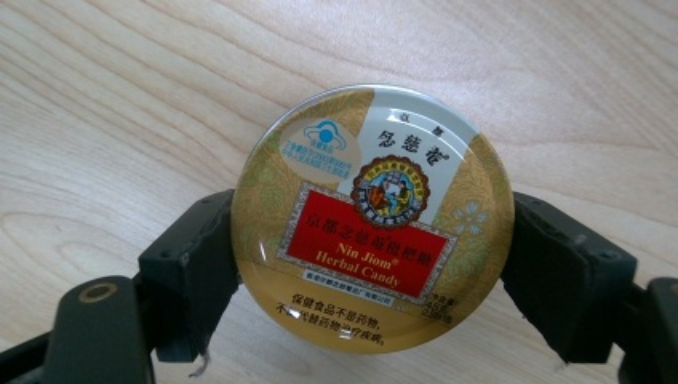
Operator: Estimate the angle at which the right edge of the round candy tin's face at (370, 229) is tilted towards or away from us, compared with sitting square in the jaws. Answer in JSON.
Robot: {"direction": "away", "degrees": 1}
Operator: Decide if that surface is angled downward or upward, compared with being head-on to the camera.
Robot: down
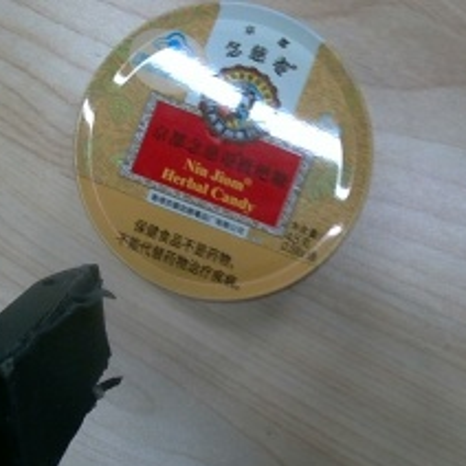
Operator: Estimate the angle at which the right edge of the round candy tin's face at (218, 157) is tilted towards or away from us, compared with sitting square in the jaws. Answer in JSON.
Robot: {"direction": "none", "degrees": 0}
